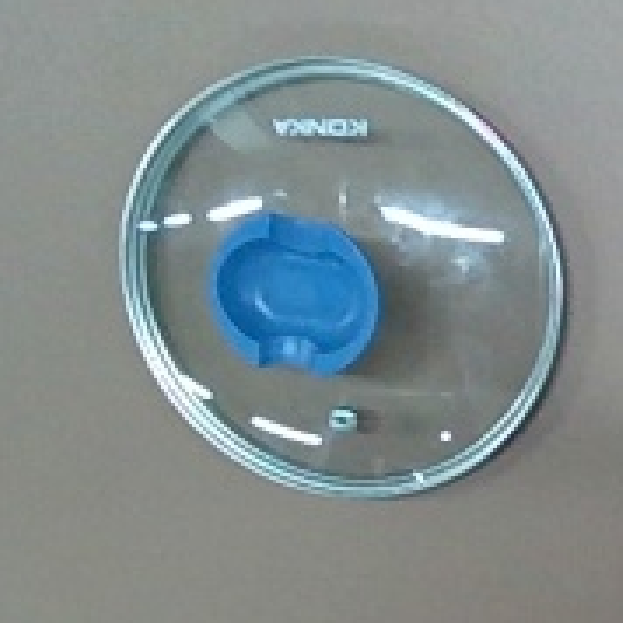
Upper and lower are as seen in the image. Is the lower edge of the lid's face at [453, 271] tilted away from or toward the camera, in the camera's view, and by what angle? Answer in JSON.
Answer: {"direction": "away", "degrees": 5}
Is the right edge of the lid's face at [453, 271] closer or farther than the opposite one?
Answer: closer
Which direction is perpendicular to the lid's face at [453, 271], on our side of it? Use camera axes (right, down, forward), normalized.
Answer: x=-0.40, y=0.11, z=-0.91
